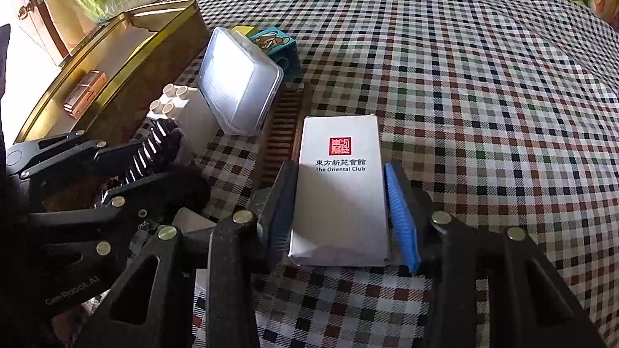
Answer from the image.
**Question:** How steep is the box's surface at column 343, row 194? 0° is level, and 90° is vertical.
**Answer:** 3°.

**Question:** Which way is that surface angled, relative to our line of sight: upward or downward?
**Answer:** Up.

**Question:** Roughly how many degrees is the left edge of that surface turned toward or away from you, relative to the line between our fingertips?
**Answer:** Away by 5°.

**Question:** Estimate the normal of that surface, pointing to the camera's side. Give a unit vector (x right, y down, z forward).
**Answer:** x=-0.19, y=-0.41, z=-0.89

